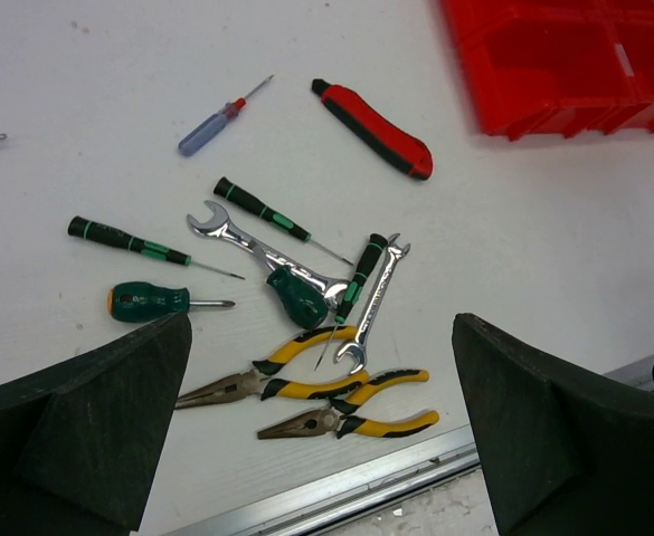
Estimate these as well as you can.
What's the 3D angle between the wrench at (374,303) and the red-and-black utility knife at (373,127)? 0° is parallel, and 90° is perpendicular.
75 degrees
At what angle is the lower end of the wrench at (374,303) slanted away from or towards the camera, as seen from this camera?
20 degrees towards
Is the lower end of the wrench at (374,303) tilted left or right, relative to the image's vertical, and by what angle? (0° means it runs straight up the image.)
22 degrees left
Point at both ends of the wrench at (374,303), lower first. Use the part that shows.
(346,372) and (401,235)
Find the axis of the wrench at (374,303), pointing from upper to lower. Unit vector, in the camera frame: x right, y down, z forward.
(-0.39, 0.85, -0.36)
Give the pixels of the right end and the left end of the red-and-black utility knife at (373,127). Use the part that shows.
(430,175) and (314,79)
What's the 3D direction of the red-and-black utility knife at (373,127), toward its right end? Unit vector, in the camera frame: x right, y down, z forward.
(0.77, 0.64, -0.03)
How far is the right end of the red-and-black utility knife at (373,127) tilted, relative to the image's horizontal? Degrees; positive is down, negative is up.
40
